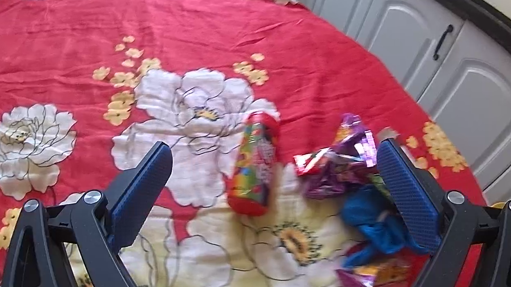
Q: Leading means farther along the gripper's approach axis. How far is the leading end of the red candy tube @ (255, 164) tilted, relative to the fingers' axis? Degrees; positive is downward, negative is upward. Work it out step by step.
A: Ends: upper (264, 112); lower (246, 215)
Axis, lower to upper (right, down, forward): (0.15, -0.79, 0.59)
Fingers: (0.05, -0.51, 0.86)
Result: -22
